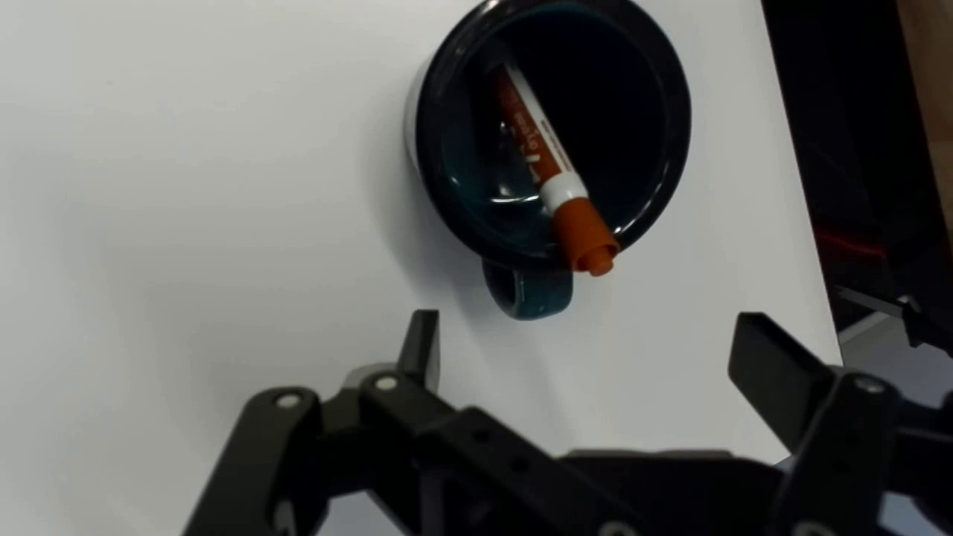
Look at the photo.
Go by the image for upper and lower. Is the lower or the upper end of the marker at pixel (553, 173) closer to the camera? Lower.
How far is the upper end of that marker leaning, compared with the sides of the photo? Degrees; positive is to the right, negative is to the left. -25
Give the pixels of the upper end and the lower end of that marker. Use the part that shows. (502, 67) and (601, 275)
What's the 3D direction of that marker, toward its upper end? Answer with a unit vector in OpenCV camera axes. x=-0.31, y=-0.85, z=0.44
